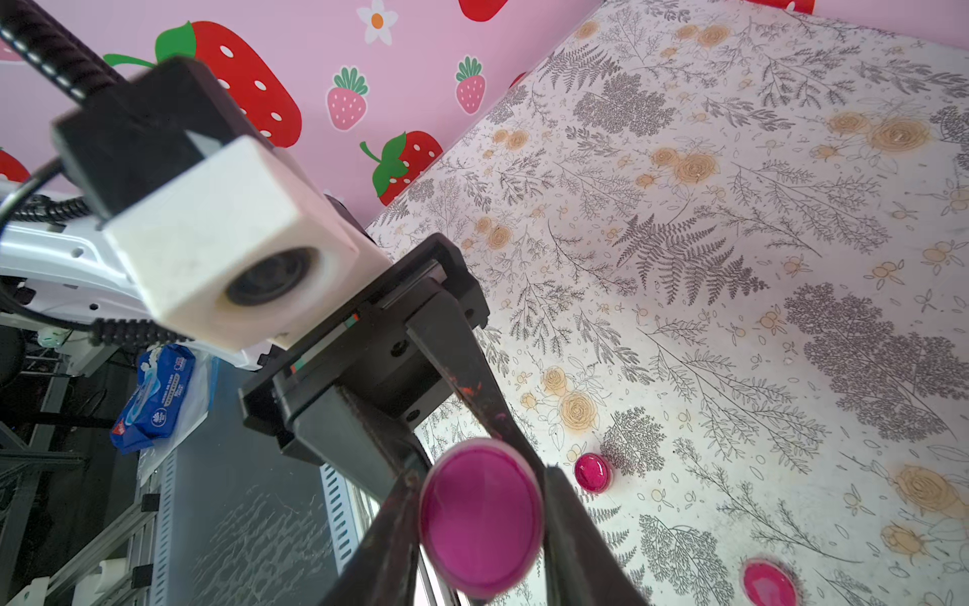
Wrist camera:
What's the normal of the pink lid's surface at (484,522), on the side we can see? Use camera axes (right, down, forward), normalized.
[-0.07, -0.30, -0.95]

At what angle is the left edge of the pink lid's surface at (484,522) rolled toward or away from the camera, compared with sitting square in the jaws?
5° away from the camera

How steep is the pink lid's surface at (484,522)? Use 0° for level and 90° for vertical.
23°

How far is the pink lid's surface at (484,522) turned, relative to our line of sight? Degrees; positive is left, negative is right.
4

